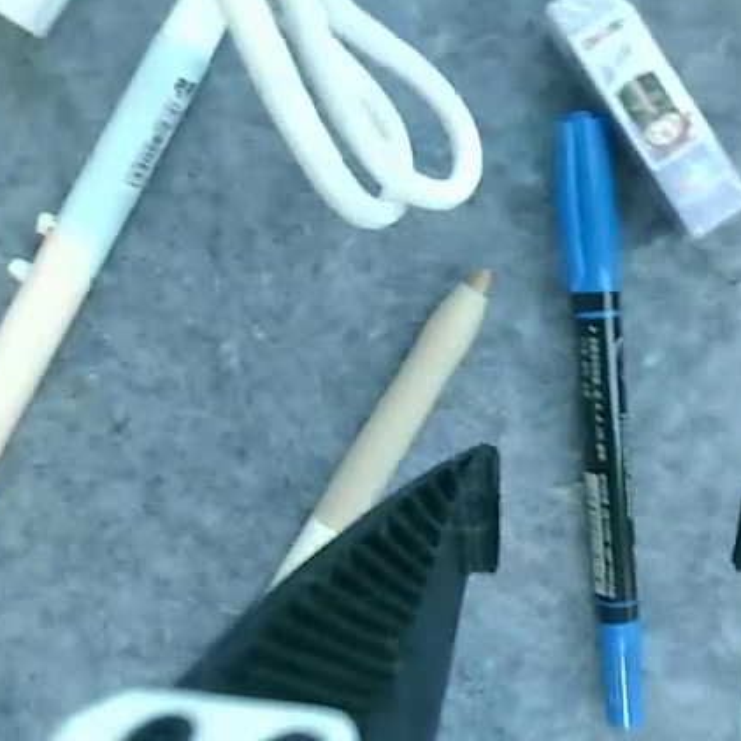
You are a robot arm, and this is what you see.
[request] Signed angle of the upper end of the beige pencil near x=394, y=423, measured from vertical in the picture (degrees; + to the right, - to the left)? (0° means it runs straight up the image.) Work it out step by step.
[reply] Ends: upper x=489, y=271; lower x=288, y=592
Result: 32
